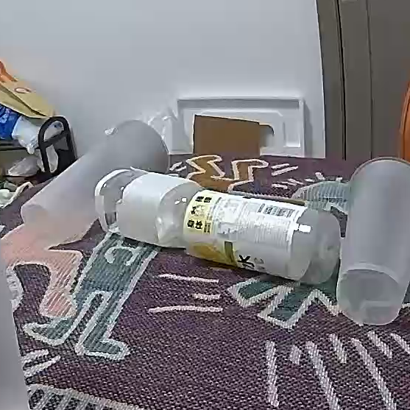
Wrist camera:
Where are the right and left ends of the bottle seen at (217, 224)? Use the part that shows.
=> (339, 256) and (93, 195)
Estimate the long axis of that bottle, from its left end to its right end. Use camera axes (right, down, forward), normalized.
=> x=0.85, y=0.18, z=-0.49
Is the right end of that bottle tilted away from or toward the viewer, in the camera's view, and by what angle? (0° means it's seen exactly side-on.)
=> 30 degrees toward
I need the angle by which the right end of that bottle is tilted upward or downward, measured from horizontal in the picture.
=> 14 degrees down
